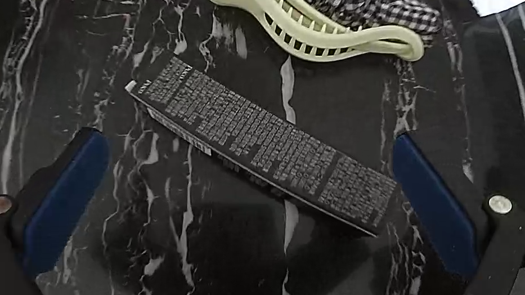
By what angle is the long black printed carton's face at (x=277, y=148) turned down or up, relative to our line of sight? 12° up.
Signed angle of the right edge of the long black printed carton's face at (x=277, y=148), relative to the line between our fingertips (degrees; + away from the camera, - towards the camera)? 2
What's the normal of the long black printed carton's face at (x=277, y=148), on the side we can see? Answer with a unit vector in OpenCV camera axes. (0.10, -0.20, -0.97)
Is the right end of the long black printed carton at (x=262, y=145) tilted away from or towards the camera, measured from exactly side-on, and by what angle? 2° towards.
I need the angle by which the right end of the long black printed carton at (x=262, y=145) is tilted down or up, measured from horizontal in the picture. 30° down.
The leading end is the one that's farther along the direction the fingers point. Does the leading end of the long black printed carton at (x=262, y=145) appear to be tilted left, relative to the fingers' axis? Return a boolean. True
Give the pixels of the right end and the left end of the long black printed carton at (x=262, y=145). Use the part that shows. (x=391, y=213) and (x=138, y=67)
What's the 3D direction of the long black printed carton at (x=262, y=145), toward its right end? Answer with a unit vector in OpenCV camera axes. (0.86, 0.51, -0.02)
